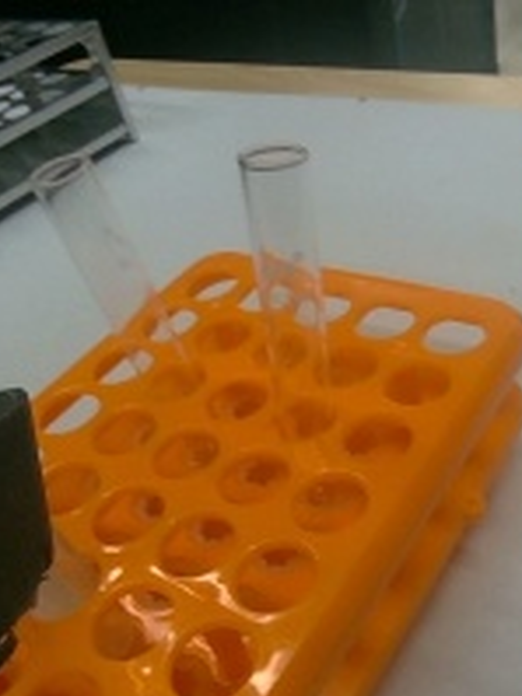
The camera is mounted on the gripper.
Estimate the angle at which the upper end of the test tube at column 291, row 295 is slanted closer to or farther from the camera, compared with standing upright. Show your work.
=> Ends: upper column 273, row 144; lower column 308, row 437
Axis, lower to upper (right, down, forward): [-0.12, -0.80, -0.58]
Up: [-0.24, -0.78, -0.58]
Result: 0°
